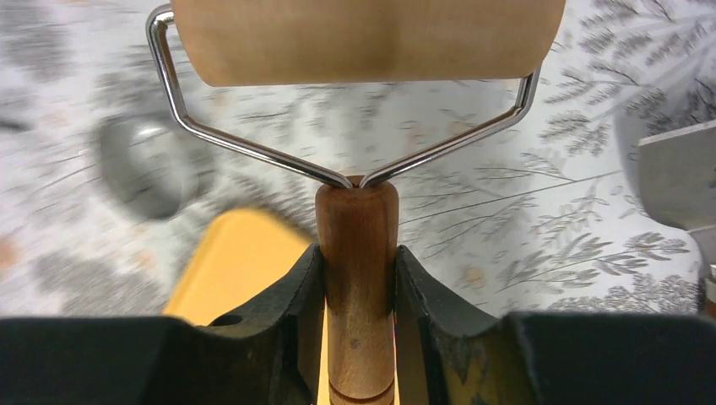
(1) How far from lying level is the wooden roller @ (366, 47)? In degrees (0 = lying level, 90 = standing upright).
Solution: 14 deg
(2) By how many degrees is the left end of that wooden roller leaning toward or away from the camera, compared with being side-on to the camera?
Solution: toward by 5 deg
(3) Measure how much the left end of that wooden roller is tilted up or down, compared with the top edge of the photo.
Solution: 0 deg
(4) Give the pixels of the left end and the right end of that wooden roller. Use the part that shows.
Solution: (179, 49) and (556, 47)
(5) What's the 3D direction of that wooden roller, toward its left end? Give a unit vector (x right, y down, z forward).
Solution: (-1.00, 0.03, -0.04)
